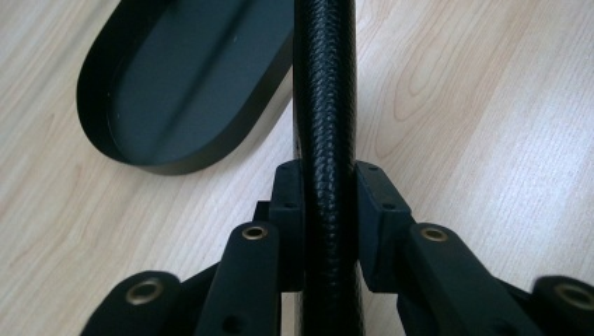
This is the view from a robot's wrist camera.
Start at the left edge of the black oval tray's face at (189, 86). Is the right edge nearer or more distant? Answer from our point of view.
nearer
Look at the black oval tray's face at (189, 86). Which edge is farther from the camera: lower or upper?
the upper edge
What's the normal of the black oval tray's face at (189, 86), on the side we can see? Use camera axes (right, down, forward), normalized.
[-0.20, -0.23, -0.95]
